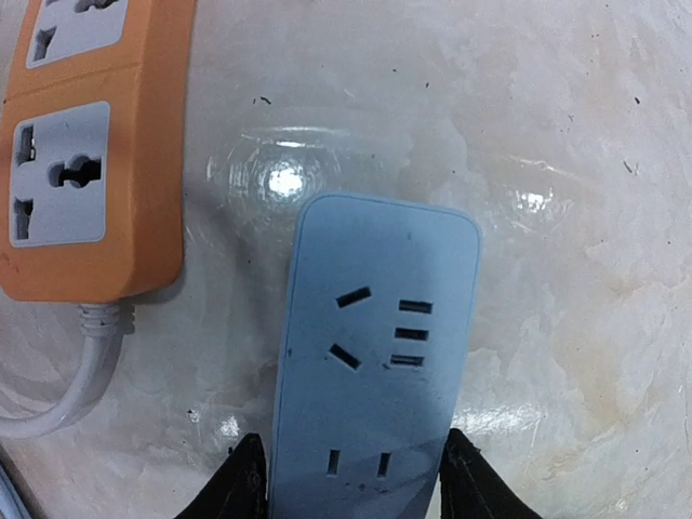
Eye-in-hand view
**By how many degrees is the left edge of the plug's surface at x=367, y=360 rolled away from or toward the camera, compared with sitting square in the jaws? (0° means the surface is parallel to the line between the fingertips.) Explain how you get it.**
Normal (right, down, forward): x=0.08, y=0.01, z=-1.00
Line between the fingertips: x=1.00, y=-0.02, z=-0.01
Result: 5° toward

